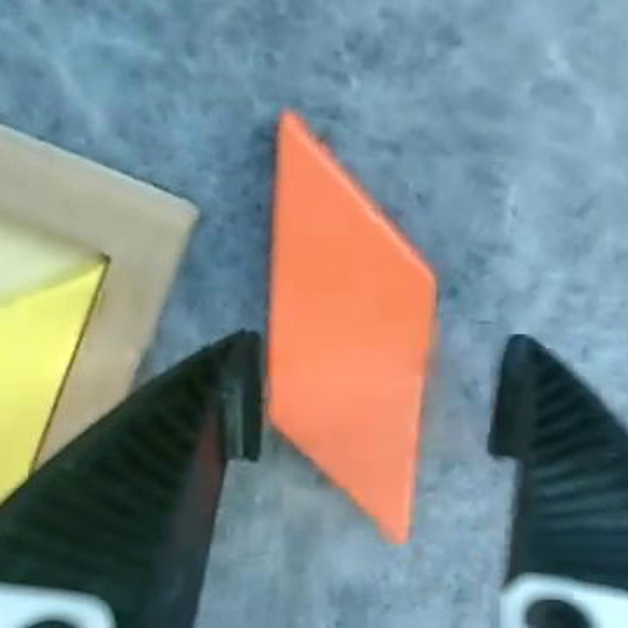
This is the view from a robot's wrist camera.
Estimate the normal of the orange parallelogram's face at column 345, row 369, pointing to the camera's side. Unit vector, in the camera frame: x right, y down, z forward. [0.00, 0.47, -0.88]
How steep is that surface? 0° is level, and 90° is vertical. 4°
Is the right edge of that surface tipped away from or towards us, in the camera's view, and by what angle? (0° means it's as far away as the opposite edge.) 2° away from us
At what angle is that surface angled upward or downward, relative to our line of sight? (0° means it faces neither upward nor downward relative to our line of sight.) 32° downward
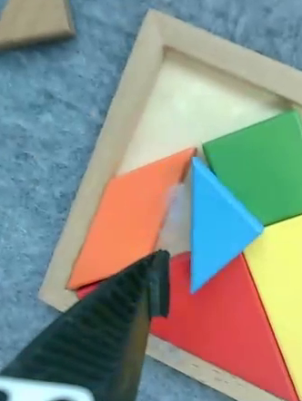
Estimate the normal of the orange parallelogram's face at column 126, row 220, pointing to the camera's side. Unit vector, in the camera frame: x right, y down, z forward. [-0.28, 0.15, -0.95]
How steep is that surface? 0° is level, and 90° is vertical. 2°
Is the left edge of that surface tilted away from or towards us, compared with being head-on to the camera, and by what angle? 20° away from us
